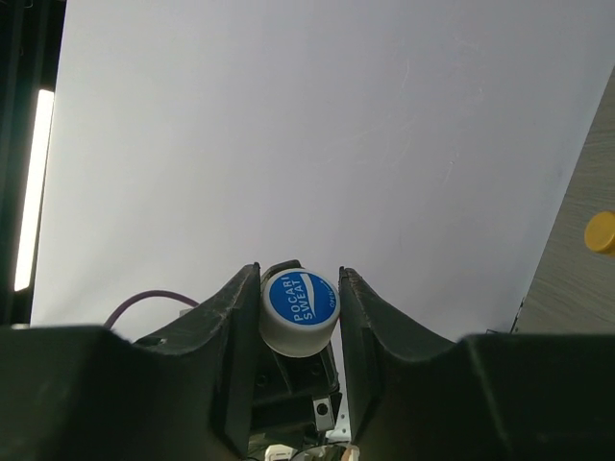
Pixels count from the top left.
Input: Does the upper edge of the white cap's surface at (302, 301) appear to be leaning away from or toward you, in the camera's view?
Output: away from me
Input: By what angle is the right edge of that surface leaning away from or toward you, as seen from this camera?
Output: 7° away from me
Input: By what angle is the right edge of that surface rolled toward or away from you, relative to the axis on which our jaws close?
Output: 6° away from me
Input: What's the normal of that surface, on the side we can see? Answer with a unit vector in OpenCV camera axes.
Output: (0.11, -0.73, -0.68)
